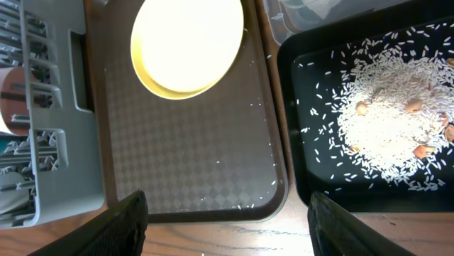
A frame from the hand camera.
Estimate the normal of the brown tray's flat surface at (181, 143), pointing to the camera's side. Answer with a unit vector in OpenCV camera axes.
(-0.39, -0.03, -0.92)
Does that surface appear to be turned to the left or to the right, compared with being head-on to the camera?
Left
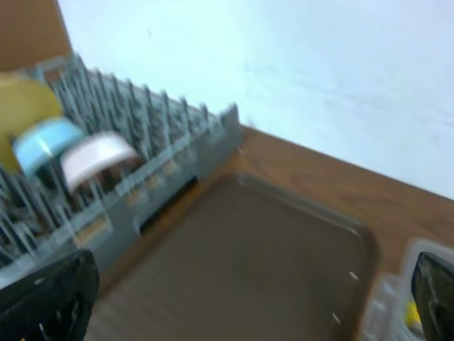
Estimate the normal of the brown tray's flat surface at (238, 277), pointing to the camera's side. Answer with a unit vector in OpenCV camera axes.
(-0.02, -0.76, -0.65)
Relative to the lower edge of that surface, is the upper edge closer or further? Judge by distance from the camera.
Further
